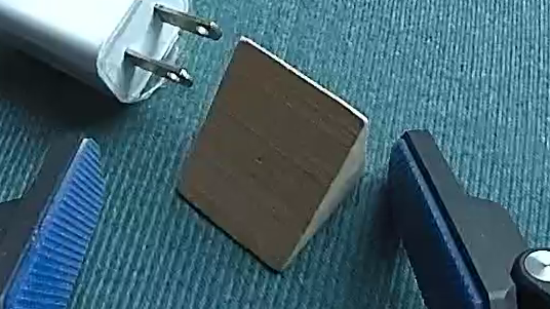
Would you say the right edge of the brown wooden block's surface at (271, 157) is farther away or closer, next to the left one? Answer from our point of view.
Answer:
Closer
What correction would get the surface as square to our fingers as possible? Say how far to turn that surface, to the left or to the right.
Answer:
Turn it 34° right
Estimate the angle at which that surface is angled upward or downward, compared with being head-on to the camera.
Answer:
18° down
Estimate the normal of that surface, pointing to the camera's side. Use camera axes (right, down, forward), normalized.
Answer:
(-0.52, 0.26, -0.81)
